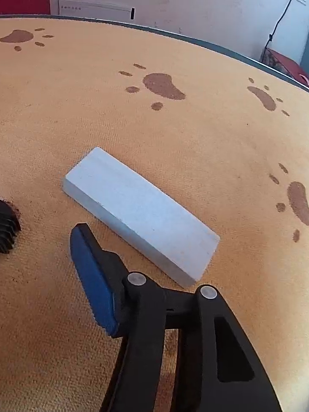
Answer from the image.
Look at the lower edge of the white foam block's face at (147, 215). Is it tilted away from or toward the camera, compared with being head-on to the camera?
Toward
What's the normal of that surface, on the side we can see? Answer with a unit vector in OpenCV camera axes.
(0.30, -0.44, -0.85)
